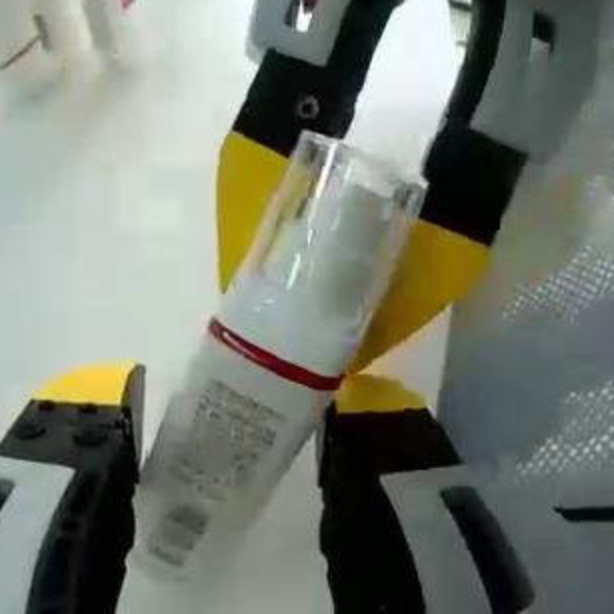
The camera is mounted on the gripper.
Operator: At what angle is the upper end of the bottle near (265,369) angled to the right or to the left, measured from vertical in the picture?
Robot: 27° right
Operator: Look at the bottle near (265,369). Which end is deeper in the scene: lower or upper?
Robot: lower
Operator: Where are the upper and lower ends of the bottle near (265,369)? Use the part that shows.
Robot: (362,151) and (146,570)
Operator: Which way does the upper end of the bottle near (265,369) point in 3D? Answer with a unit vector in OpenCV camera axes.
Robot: x=0.41, y=-0.88, z=-0.24
